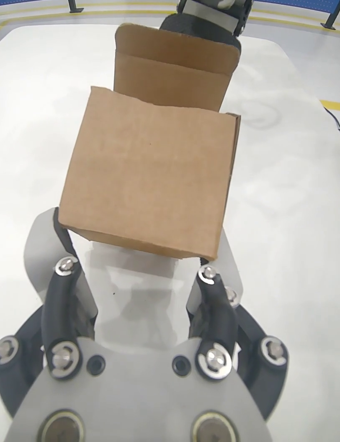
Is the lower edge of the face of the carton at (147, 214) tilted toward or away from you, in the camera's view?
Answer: Toward me.
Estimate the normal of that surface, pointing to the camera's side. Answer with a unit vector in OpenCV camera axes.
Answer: (0.15, -0.26, -0.95)
